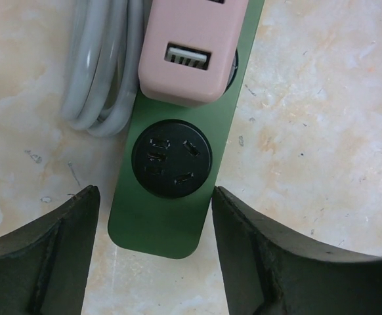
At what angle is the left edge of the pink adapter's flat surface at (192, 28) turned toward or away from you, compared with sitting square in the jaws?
0°
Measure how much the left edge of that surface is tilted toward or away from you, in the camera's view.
toward me by 7°
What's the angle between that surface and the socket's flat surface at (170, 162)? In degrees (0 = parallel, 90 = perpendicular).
3°
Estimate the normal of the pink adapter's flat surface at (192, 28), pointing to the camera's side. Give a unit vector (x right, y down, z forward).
x=0.12, y=0.19, z=-0.97
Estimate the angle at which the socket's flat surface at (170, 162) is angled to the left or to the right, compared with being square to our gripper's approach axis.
to the right by 4°
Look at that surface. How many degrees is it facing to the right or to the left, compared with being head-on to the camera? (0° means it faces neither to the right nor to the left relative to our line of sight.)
to the right by 7°
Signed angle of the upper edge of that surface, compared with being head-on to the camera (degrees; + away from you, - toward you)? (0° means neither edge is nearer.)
-11
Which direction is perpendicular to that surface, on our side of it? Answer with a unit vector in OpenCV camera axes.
x=0.18, y=0.18, z=-0.97
